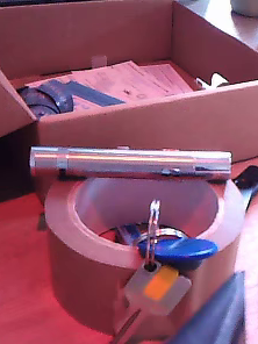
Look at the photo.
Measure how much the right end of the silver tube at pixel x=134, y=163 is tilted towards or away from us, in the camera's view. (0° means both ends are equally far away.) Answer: 1° away
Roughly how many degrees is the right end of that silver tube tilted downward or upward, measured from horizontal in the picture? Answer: 1° down
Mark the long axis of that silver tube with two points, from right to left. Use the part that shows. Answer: x=230, y=165 and x=29, y=161
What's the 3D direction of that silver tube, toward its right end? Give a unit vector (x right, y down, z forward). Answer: x=1.00, y=0.01, z=0.01
